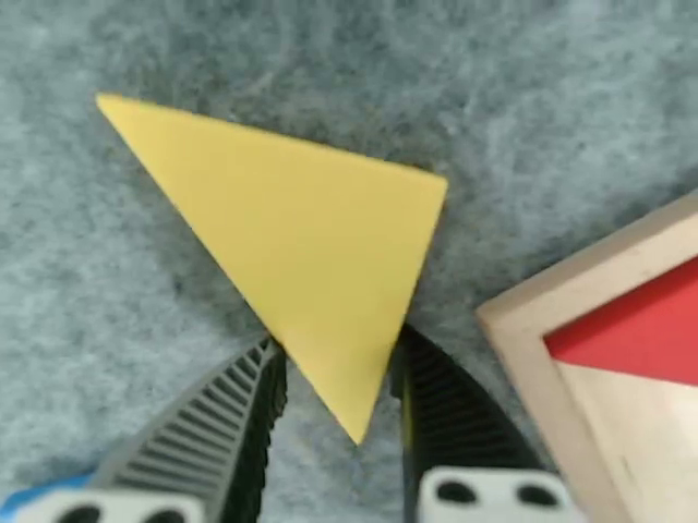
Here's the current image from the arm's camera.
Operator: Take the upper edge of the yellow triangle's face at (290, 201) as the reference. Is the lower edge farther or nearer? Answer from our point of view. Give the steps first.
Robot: Normal (right, down, forward): (-0.03, 0.38, -0.93)
Result: farther
